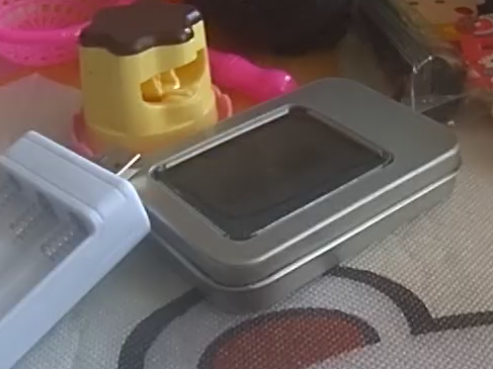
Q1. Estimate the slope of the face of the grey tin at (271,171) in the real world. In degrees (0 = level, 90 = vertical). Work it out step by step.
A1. Normal (right, down, forward): x=-0.07, y=-0.80, z=-0.59
Up: x=-0.08, y=-0.82, z=-0.57
Result: 2 deg.

